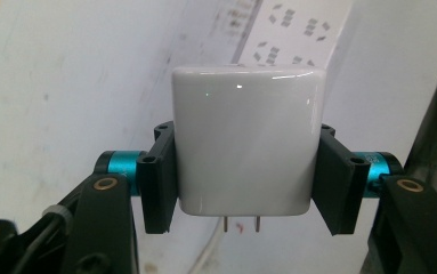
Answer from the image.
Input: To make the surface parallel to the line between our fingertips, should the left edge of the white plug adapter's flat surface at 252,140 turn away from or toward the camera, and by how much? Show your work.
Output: Normal (right, down, forward): x=-0.03, y=0.29, z=-0.96
Line between the fingertips: x=1.00, y=0.00, z=0.00
Result: Turn it toward the camera by 1°
